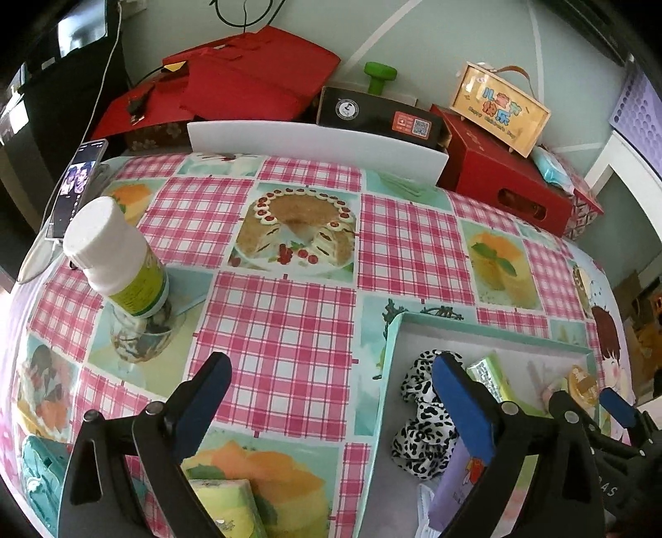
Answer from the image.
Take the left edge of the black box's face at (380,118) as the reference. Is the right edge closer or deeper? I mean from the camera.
deeper

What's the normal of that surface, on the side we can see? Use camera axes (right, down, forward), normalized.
[0.07, 0.58, -0.81]

